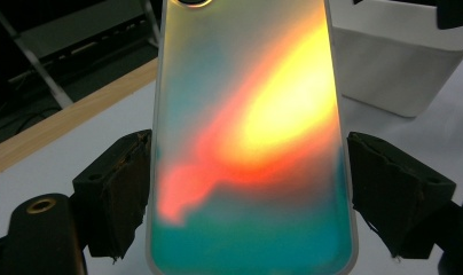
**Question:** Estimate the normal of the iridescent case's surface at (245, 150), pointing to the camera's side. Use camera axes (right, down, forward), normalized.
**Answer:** [0.05, -0.21, -0.98]

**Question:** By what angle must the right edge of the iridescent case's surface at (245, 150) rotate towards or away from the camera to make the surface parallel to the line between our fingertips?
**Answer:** Turn it 2° towards the camera.

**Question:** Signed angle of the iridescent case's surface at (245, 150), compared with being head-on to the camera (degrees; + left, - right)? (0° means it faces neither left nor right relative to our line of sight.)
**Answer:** -6

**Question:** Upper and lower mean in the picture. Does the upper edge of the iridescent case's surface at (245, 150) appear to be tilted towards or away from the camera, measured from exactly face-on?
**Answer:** Away from the camera.

